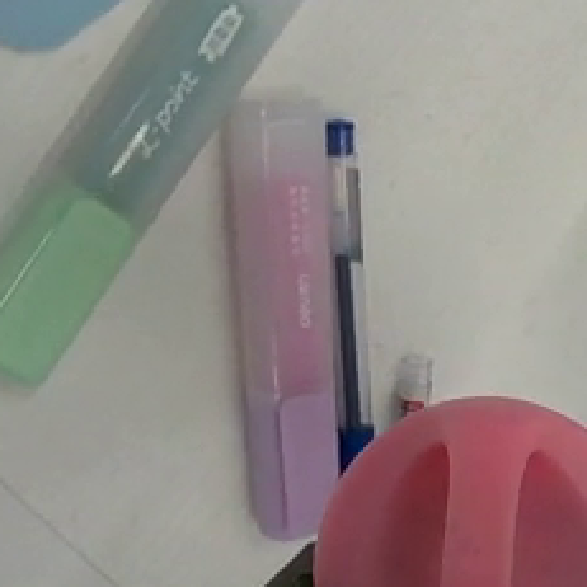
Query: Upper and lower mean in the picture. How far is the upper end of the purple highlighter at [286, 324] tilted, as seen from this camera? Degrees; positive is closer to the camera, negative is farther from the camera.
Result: 15
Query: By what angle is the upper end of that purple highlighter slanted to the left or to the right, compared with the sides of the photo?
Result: 2 degrees left.
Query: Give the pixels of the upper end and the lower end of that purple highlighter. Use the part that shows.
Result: [277, 100] and [296, 539]
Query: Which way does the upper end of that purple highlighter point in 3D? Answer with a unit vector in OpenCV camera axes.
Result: (-0.03, -0.98, -0.21)
